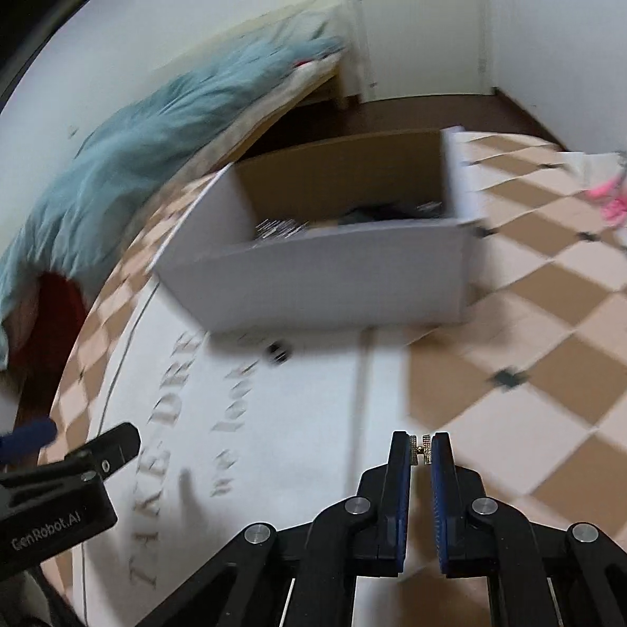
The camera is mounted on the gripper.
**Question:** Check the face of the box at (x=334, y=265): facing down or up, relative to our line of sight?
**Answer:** Down

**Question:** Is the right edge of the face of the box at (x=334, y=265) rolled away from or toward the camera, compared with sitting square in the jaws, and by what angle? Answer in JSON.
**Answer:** {"direction": "none", "degrees": 0}

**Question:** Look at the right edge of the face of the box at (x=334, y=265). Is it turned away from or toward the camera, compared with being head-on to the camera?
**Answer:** Toward

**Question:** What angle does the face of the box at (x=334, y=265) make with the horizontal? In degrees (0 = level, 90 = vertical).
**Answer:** 89°

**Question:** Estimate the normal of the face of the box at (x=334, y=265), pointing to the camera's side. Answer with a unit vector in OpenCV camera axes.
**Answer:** (-0.17, 0.80, -0.58)

